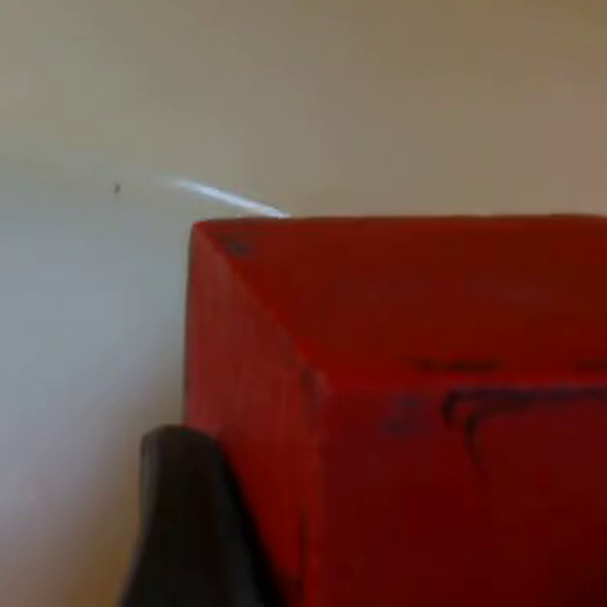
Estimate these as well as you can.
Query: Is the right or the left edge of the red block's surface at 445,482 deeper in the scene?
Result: right
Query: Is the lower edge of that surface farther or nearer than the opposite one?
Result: farther
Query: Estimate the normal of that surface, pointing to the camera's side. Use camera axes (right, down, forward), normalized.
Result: [0.23, 0.14, -0.96]
